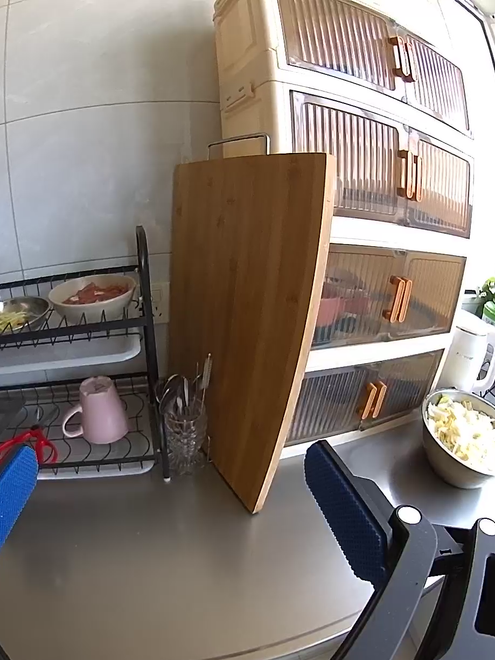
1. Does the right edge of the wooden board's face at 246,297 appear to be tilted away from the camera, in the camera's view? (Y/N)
N
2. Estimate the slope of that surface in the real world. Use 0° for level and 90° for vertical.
85 degrees
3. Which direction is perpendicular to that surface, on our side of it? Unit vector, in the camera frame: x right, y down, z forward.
x=-0.81, y=0.11, z=-0.58
